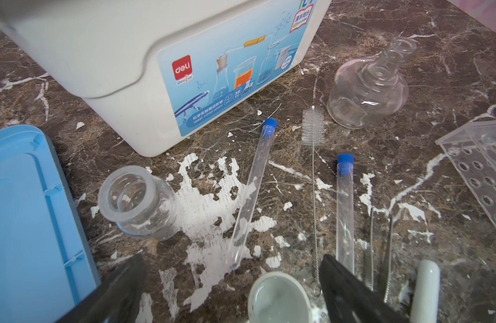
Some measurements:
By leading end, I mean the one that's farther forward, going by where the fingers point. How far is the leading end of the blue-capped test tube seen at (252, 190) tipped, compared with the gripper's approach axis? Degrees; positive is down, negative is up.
-38

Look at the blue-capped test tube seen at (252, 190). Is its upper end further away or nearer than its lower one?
Further away

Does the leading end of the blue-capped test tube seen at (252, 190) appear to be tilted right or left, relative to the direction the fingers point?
Right

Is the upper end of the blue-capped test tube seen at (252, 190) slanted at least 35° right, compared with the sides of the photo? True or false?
False

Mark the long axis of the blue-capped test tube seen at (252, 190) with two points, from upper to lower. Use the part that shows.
(271, 118) and (230, 269)

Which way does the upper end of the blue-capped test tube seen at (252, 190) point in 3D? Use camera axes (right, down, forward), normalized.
(0.28, -0.85, 0.44)

